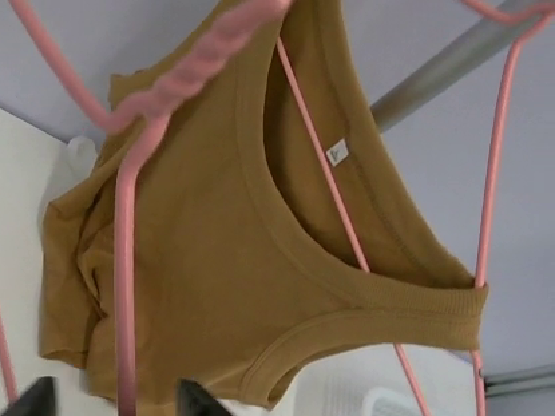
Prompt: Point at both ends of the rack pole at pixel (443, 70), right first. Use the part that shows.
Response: (531, 10) and (373, 119)

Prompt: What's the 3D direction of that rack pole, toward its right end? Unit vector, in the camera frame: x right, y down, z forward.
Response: [0.62, -0.39, -0.68]

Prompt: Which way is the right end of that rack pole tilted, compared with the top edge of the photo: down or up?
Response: Up.

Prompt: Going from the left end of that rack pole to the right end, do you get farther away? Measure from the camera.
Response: No.

